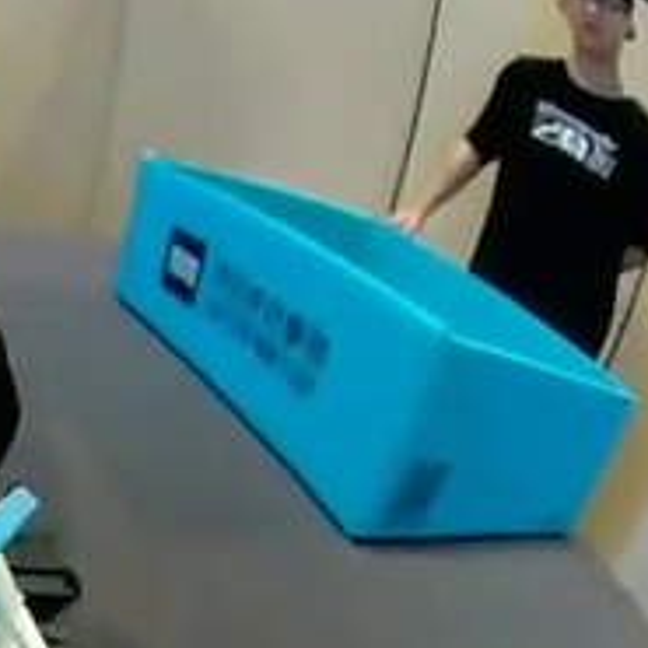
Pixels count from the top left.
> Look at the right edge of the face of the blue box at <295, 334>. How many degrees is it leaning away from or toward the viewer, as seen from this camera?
toward the viewer by 48°
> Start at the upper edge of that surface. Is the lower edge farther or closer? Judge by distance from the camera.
closer
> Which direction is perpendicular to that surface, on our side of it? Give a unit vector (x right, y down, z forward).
x=-0.71, y=-0.11, z=-0.69
